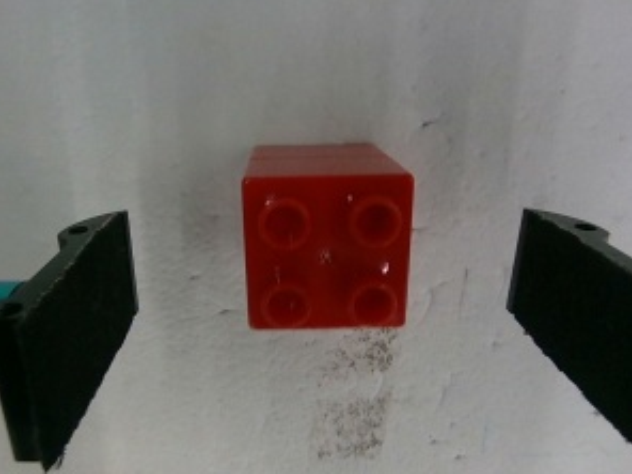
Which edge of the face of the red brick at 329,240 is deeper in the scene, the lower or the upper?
Lower
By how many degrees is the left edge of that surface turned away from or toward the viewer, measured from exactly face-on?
Toward by 5°
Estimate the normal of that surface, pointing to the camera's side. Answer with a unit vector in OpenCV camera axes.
[0.05, 0.17, -0.98]
